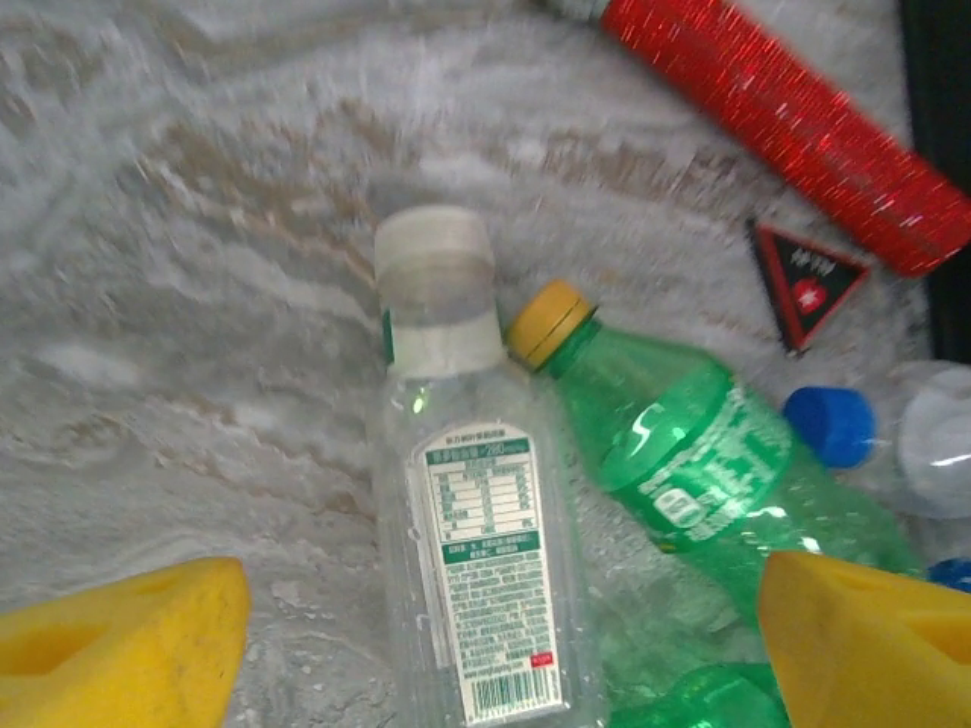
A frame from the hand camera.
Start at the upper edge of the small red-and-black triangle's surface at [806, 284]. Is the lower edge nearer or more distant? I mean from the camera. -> nearer
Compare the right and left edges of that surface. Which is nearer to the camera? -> left
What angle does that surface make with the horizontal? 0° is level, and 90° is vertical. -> 1°
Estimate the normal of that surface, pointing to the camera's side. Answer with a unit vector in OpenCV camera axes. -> x=0.18, y=-0.20, z=-0.96
